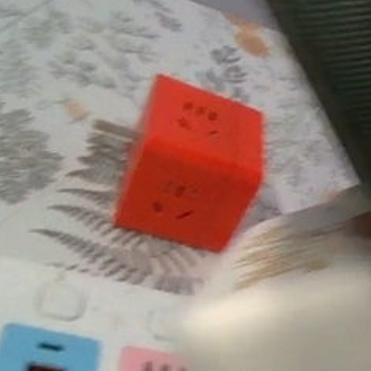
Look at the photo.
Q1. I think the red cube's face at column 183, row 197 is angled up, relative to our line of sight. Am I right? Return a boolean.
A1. False

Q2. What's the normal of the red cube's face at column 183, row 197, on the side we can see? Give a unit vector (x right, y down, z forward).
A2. [-0.06, 0.64, -0.76]

